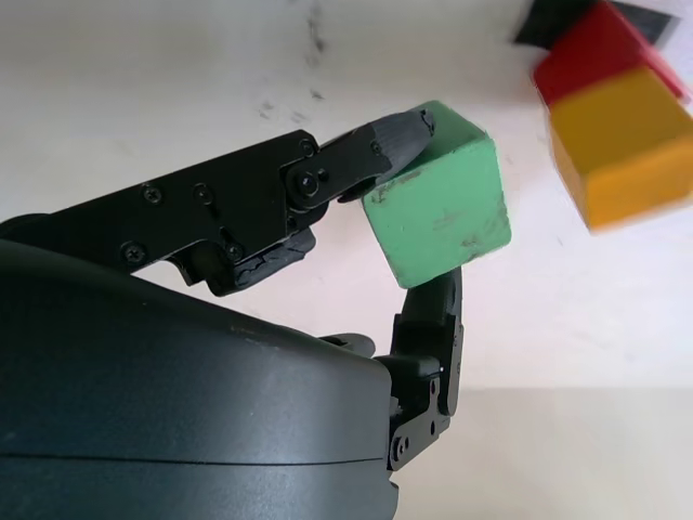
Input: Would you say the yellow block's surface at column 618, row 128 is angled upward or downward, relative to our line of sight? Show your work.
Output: Normal (right, down, forward): x=-0.53, y=-0.44, z=-0.72
Result: upward
